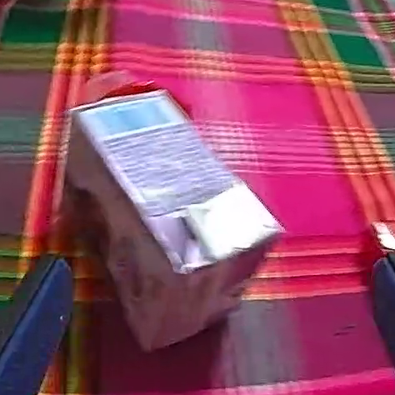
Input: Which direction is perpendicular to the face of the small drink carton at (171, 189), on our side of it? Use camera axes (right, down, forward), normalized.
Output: [0.25, -0.64, -0.72]
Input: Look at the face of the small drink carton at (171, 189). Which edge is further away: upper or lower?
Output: Upper
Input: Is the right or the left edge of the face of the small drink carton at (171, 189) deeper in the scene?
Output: Right
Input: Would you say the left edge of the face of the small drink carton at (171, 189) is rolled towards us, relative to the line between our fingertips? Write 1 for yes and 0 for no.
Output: 1
